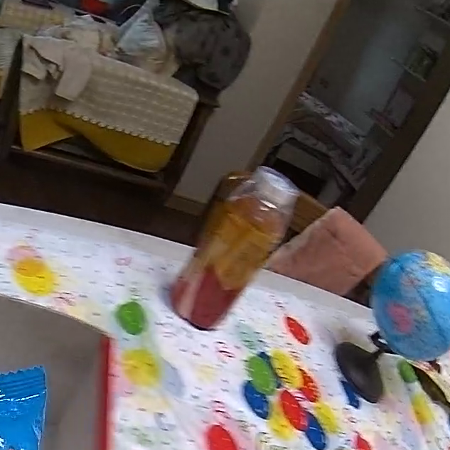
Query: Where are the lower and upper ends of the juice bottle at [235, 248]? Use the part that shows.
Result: [185, 320] and [282, 175]
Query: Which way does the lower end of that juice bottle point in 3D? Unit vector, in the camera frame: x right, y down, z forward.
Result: x=-0.54, y=0.80, z=0.26
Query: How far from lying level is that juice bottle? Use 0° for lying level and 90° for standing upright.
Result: 82°.
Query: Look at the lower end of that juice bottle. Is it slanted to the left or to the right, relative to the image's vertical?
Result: Left.
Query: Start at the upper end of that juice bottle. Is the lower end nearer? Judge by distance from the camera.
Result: Nope.
